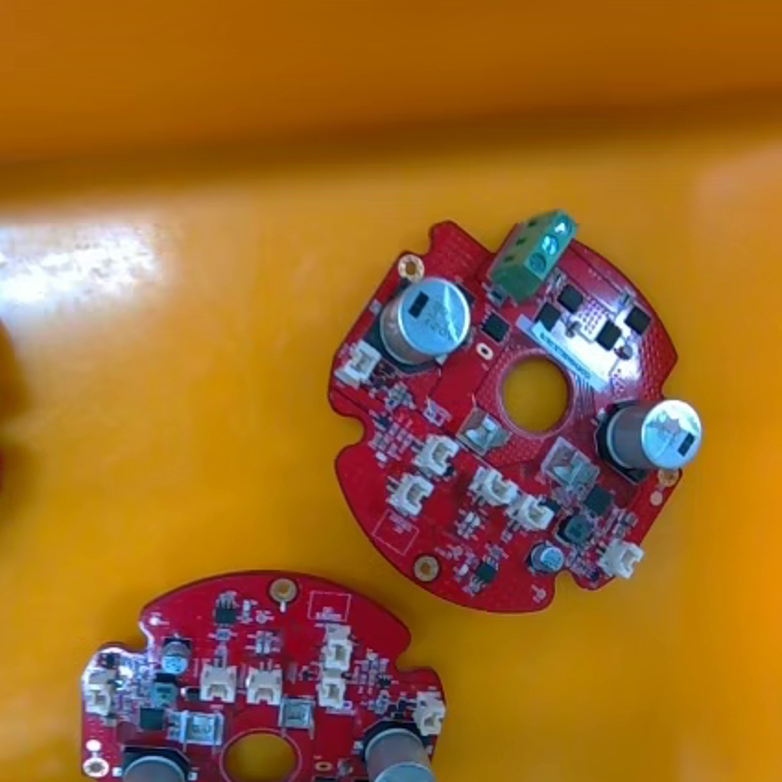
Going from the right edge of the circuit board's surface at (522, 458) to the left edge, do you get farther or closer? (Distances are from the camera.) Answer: closer
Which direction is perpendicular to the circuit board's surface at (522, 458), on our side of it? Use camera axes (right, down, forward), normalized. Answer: (0.29, -0.12, -0.95)
